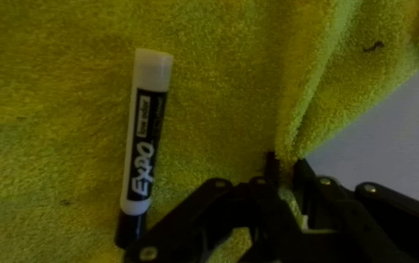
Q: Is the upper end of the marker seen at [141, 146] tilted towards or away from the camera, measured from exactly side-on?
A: Towards the camera.
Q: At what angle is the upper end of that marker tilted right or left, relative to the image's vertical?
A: 8° right.
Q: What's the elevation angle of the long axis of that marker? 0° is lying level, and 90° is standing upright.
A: 1°.
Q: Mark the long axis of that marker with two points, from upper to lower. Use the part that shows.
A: [155, 50] and [127, 248]
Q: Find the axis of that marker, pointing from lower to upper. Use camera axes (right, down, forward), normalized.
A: [0.20, -0.93, -0.31]
